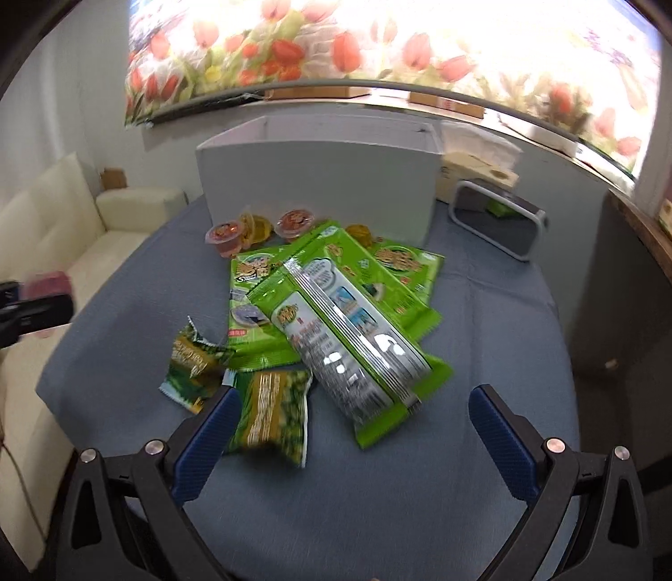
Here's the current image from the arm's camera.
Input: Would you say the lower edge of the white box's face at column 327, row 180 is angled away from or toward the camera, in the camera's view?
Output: away
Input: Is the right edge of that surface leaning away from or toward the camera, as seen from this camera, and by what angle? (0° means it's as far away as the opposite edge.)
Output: toward by 15°
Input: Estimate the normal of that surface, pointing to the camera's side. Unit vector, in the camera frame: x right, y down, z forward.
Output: (-0.21, 0.68, -0.70)
